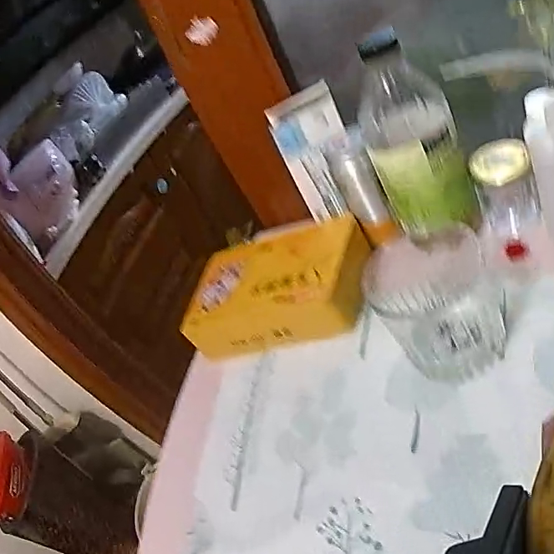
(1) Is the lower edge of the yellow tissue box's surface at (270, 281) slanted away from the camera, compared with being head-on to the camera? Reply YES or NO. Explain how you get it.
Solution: Normal (right, down, forward): [-0.53, -0.65, -0.55]
Result: NO
